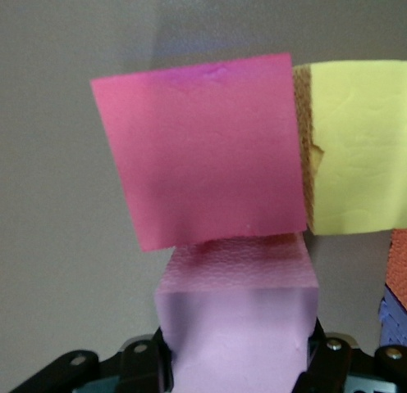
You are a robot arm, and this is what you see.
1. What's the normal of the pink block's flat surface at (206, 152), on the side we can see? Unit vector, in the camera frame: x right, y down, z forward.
(-0.13, 0.33, -0.94)
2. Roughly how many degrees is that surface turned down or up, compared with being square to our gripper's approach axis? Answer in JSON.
{"direction": "down", "degrees": 13}
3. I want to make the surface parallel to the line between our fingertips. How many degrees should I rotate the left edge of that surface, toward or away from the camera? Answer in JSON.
{"turn": "away", "degrees": 2}
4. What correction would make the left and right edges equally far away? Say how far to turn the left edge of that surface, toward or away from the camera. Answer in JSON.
{"turn": "toward", "degrees": 8}
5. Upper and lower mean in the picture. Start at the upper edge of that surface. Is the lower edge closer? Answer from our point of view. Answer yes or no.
No
